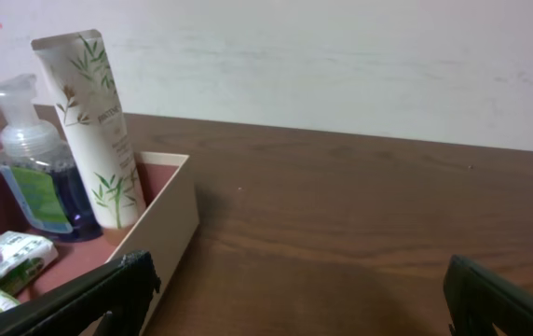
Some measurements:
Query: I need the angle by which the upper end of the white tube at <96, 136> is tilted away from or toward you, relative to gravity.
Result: Away by 5°
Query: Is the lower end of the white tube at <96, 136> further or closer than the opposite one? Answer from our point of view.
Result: Further
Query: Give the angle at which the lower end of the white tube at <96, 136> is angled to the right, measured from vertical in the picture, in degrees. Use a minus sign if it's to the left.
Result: 17
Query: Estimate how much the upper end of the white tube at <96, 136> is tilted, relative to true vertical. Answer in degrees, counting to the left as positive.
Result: 0
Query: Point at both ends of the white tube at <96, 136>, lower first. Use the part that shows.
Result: <124, 228> and <64, 30>
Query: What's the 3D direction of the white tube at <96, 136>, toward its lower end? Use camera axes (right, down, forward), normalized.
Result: [0.04, 0.90, 0.44]
